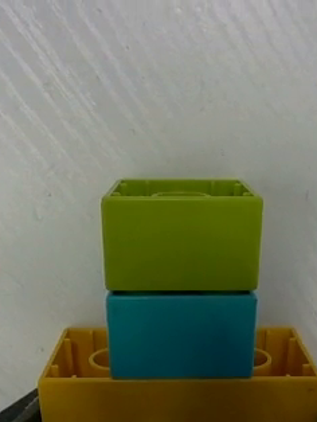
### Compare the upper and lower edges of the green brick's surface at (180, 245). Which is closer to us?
Upper.

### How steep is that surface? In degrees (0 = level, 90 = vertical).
4 degrees.

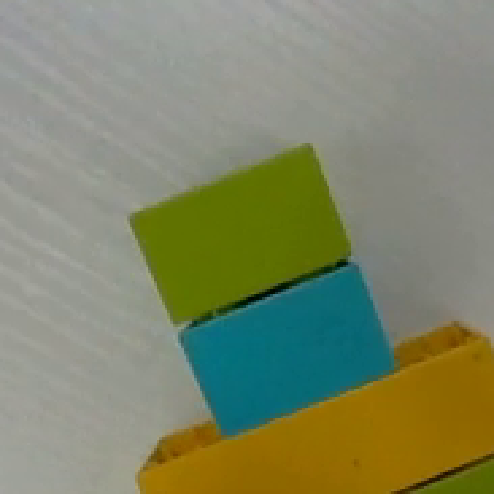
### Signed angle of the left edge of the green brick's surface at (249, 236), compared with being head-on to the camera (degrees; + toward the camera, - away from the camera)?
-1

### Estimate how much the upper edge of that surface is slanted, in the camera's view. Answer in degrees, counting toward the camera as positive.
3

